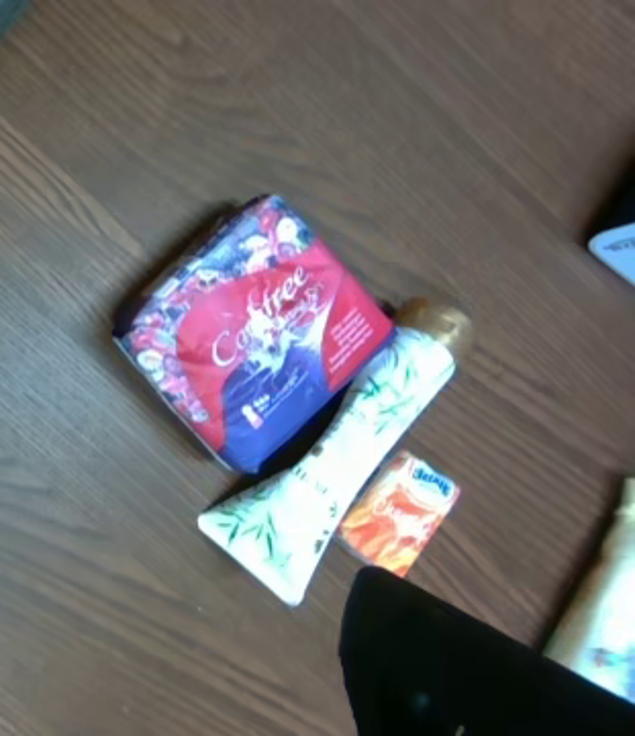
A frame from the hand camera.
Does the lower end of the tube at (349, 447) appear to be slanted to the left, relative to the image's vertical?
Yep.
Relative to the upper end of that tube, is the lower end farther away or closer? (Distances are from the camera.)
Closer.
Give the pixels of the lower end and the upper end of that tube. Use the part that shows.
(248, 571) and (458, 311)
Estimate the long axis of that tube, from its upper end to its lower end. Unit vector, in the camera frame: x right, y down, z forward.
x=-0.56, y=0.76, z=-0.34
